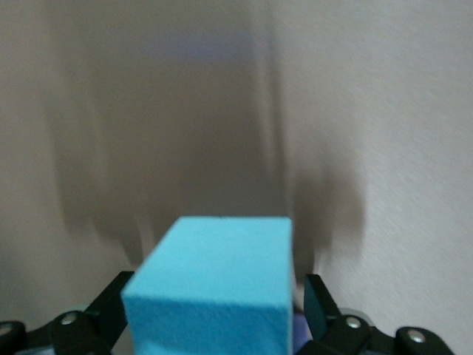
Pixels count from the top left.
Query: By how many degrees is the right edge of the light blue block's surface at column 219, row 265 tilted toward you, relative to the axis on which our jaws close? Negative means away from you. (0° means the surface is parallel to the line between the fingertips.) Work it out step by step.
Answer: Normal (right, down, forward): [-0.05, -0.95, -0.30]
Line between the fingertips: [1.00, -0.02, -0.01]
Result: 2
